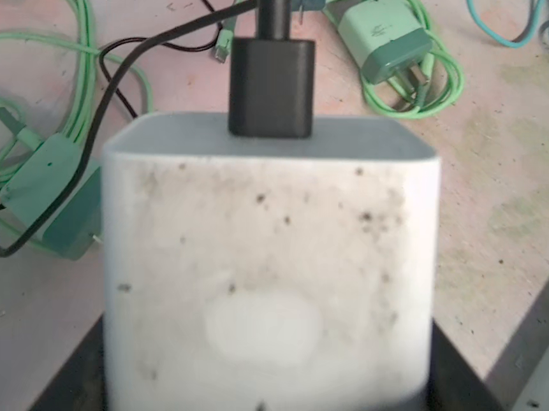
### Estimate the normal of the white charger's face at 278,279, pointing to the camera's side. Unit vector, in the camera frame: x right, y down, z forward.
x=0.00, y=0.38, z=-0.93

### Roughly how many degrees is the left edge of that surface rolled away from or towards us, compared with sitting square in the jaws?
3 degrees away from us

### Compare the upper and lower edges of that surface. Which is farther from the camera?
The lower edge

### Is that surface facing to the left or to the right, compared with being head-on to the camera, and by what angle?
0 degrees

